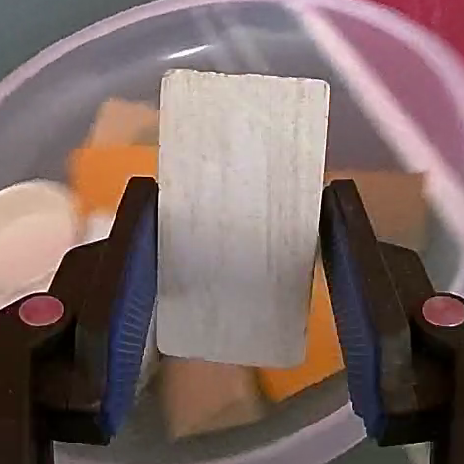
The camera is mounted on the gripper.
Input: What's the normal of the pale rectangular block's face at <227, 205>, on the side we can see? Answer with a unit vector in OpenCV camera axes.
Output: [-0.12, 0.35, -0.93]
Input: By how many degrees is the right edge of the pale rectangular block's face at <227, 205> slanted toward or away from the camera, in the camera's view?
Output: toward by 8°
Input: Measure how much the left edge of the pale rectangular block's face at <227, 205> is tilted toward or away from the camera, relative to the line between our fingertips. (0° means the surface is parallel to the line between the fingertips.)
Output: away by 7°
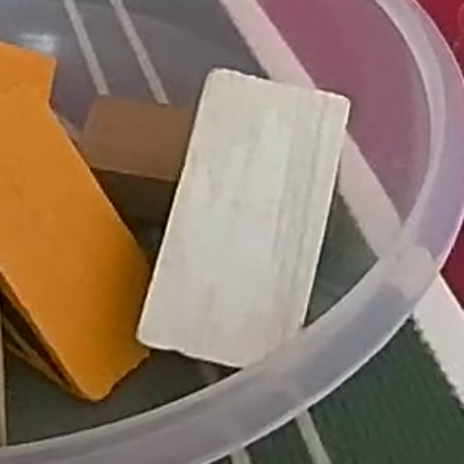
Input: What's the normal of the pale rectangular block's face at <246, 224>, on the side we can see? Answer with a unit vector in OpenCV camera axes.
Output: [0.07, -0.30, -0.95]
